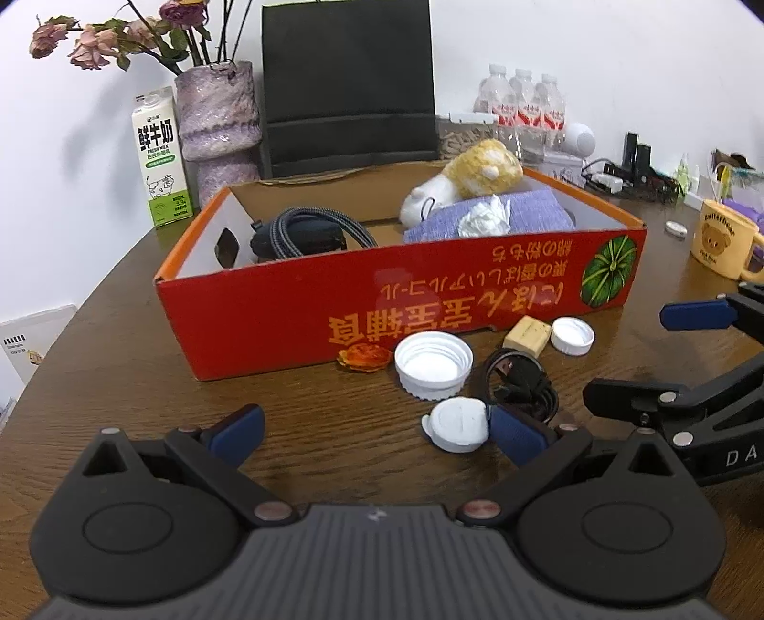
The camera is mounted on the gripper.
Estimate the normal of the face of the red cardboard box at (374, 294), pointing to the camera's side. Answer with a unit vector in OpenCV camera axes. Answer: [0.22, 0.57, -0.79]
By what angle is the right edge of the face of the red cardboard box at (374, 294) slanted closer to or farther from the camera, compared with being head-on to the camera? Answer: farther from the camera by 14 degrees
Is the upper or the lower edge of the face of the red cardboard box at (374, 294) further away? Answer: the lower edge
